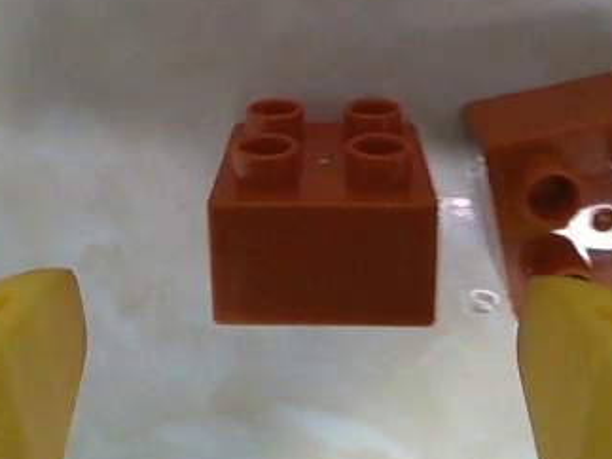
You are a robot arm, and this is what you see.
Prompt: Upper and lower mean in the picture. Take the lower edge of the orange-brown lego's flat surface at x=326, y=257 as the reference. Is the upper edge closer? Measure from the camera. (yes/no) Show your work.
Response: Normal (right, down, forward): [-0.05, 0.46, -0.89]
Result: yes

